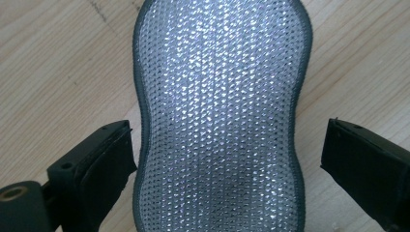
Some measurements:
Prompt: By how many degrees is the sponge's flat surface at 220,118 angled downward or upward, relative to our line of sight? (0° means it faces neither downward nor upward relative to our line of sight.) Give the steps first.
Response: Normal (right, down, forward): [-0.03, 0.03, -1.00]
Result: down by 2 deg

